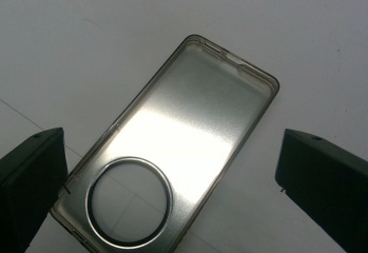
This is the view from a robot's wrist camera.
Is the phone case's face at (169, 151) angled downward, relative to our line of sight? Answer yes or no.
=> no
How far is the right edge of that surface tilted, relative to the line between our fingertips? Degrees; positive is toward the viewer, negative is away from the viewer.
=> 4
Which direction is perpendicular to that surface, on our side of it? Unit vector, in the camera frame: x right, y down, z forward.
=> [0.08, -0.30, -0.95]
